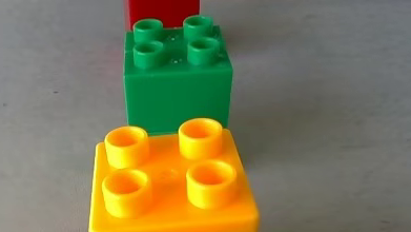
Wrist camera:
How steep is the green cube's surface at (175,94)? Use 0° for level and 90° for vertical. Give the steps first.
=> Normal (right, down, forward): [0.16, 0.53, -0.83]
Up: [0.03, -0.84, -0.54]
Result: 90°
